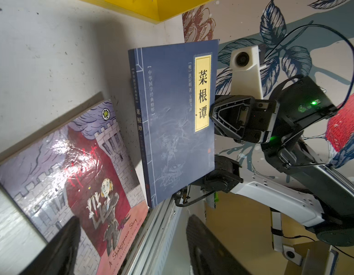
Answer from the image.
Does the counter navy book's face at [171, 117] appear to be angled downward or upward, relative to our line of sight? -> down
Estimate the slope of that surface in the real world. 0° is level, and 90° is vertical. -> 31 degrees
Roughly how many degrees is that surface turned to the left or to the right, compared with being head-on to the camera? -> right by 44 degrees
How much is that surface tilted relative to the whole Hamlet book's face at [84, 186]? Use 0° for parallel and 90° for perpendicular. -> 27 degrees
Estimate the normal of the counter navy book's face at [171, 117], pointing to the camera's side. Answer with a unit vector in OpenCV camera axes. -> x=0.71, y=0.26, z=-0.66
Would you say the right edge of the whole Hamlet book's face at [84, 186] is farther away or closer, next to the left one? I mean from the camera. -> farther away
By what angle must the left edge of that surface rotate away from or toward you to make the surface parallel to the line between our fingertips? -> turn it away from me by 54 degrees
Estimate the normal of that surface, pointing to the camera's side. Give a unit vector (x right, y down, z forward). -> x=0.94, y=0.01, z=-0.33
